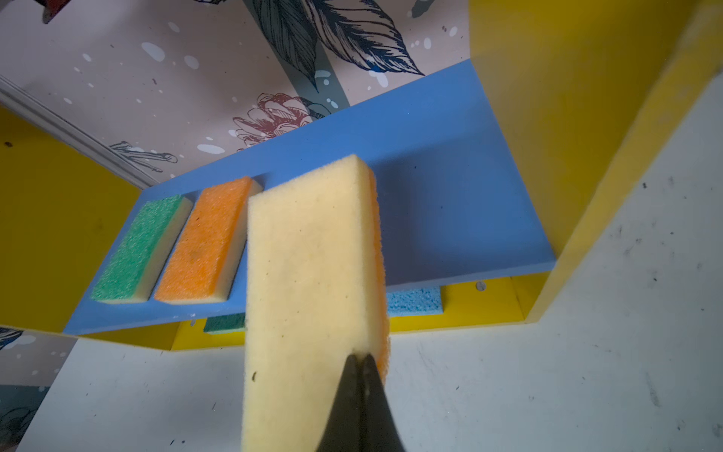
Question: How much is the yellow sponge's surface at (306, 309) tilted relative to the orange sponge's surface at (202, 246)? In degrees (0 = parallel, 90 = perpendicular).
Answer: 16°.

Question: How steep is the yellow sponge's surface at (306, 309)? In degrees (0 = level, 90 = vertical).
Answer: 16°.

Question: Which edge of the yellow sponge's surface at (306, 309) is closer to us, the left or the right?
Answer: Right.

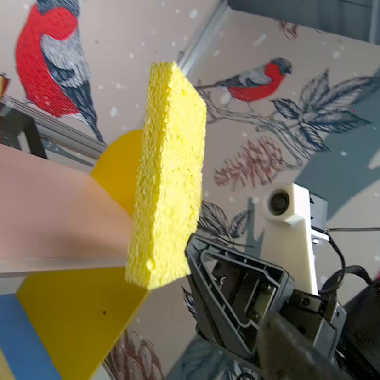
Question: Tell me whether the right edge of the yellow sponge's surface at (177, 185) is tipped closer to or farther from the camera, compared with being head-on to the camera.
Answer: Farther.

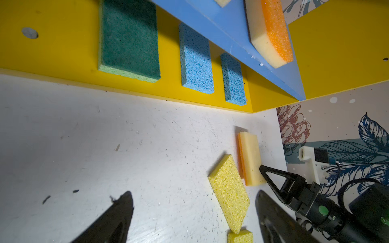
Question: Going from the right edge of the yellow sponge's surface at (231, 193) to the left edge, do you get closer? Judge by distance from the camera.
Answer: Yes.

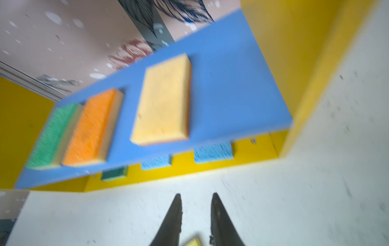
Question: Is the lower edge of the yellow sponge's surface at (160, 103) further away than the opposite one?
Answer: No.

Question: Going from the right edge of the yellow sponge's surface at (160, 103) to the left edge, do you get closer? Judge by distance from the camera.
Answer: No.

